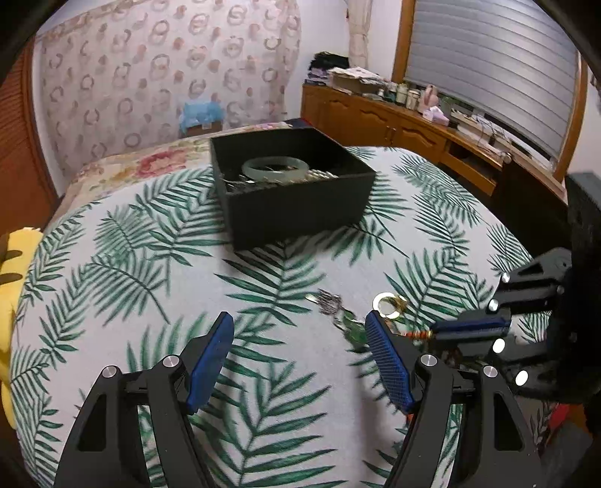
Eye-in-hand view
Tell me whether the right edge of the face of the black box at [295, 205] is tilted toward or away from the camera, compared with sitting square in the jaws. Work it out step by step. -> Normal (right, down, forward): x=0.40, y=0.69, z=-0.61
Line between the fingertips: x=1.00, y=0.01, z=0.02
Result: away from the camera
